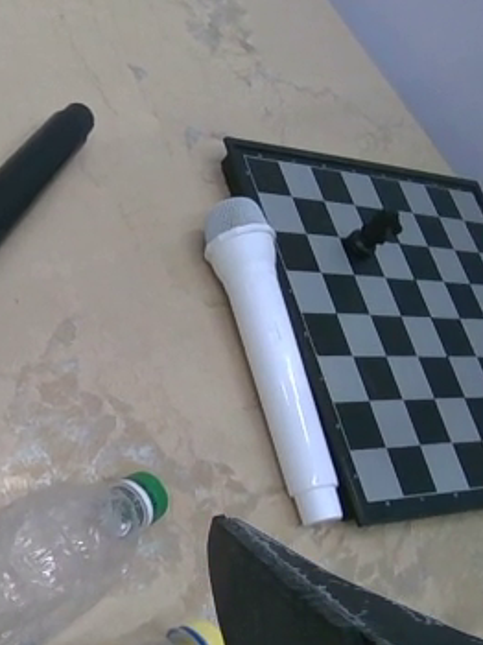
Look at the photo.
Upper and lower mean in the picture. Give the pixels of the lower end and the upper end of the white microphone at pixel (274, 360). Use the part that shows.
(322, 523) and (227, 200)
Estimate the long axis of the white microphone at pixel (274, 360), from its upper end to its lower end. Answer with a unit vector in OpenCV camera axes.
x=0.27, y=0.91, z=-0.31
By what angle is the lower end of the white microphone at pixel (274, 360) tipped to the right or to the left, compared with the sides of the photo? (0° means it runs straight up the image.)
Right by 16°
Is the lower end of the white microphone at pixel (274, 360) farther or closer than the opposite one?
Closer
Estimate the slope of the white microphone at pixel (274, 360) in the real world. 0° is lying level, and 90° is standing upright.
4°
